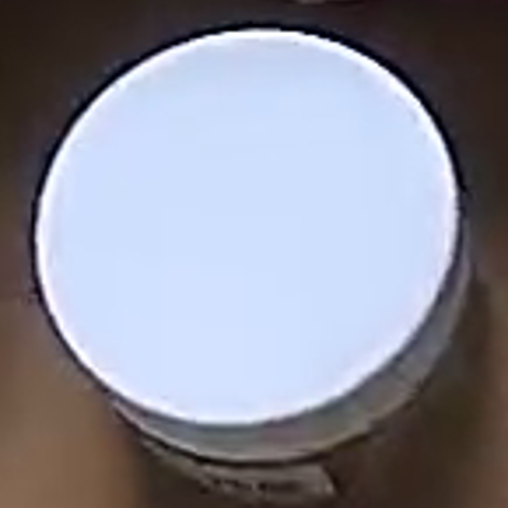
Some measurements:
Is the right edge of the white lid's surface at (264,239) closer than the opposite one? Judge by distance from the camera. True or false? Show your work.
Normal (right, down, forward): x=-0.18, y=-0.38, z=-0.91
Result: true
